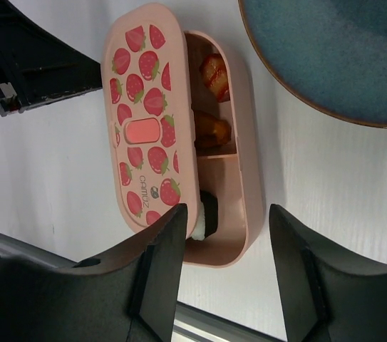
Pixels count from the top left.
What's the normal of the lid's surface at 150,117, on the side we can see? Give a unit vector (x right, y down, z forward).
x=-0.59, y=0.16, z=-0.80

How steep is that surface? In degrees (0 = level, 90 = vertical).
2 deg

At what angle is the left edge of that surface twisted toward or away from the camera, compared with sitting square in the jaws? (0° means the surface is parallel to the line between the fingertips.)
away by 28 deg

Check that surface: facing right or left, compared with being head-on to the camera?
left

